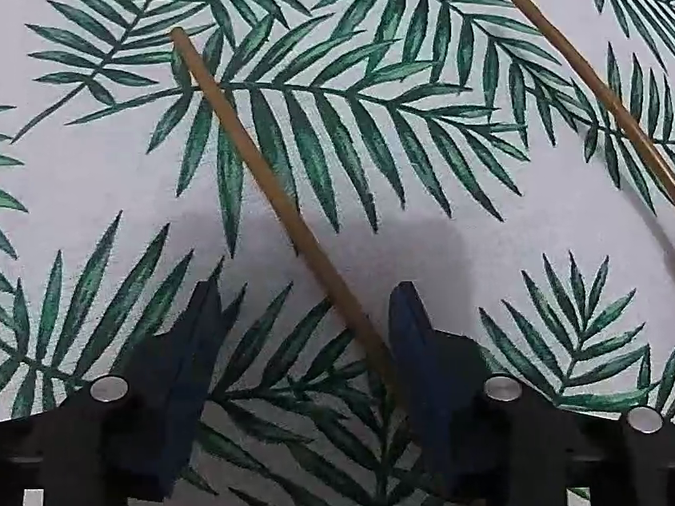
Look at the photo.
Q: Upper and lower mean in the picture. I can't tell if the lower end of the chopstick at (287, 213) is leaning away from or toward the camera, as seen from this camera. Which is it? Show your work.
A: Ends: lower (406, 396); upper (173, 28)
Axis, upper to lower (right, down, forward): [0.53, 0.81, -0.23]
Result: toward
